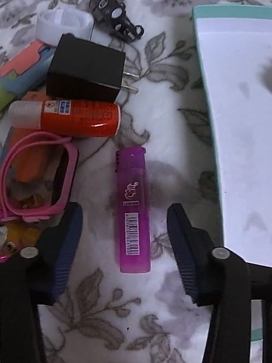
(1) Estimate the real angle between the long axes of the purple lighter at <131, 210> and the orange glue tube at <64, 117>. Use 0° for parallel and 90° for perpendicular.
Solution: 88 deg
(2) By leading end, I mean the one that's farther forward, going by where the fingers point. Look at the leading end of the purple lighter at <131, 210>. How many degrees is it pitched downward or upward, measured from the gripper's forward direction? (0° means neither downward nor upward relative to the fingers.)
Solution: 57 deg upward
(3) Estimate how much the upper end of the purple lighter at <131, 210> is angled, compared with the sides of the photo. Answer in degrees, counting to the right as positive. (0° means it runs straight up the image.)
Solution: -2
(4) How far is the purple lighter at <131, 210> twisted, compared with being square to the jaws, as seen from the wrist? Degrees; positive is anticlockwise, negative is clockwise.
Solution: 2
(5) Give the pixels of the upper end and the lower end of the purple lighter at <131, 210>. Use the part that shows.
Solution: <129, 146> and <133, 273>
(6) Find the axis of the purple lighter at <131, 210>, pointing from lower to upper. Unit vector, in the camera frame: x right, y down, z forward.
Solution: [-0.04, -0.99, 0.16]
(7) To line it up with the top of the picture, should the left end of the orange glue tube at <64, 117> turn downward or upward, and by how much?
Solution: Turn it 4 deg downward
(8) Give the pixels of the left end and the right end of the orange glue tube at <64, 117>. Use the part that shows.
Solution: <7, 114> and <120, 122>
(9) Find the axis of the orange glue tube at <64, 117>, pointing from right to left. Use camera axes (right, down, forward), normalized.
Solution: [-0.97, -0.04, -0.24]
